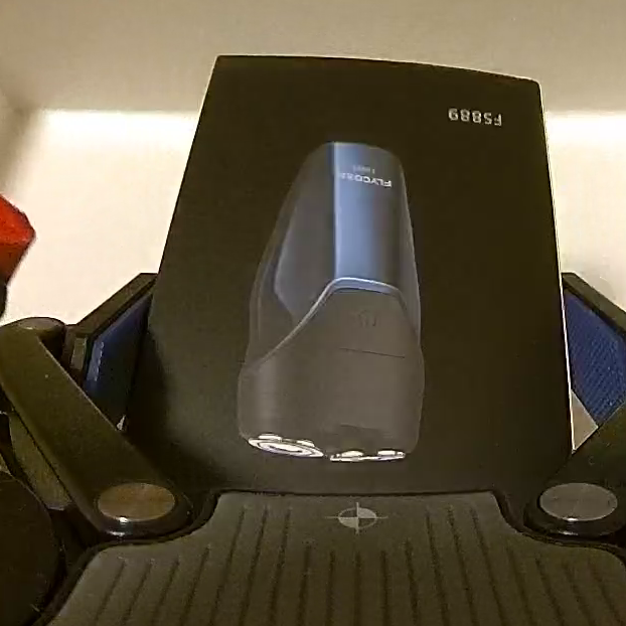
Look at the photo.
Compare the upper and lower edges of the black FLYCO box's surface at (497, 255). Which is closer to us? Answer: lower
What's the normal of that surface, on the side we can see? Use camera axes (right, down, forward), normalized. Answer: [-0.03, -0.42, -0.91]
